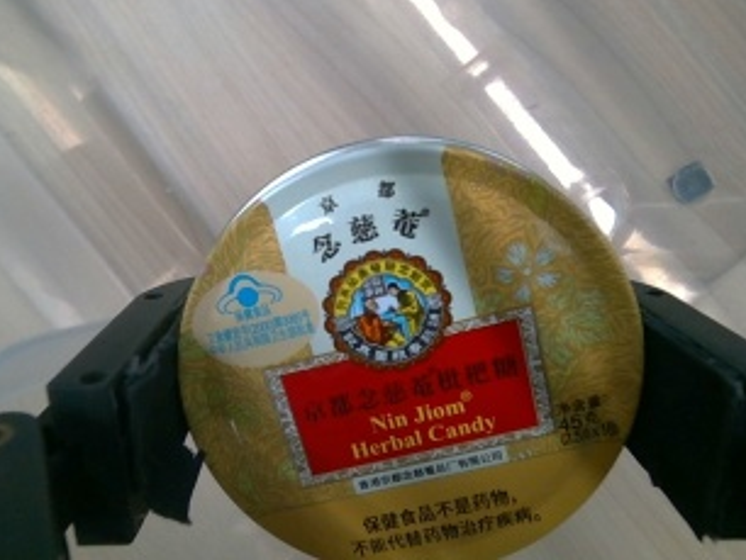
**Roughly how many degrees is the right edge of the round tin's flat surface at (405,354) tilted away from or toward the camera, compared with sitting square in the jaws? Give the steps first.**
Normal (right, down, forward): x=0.02, y=0.25, z=-0.97
Line between the fingertips: x=1.00, y=0.00, z=0.05
Result: Toward the camera by 1°.

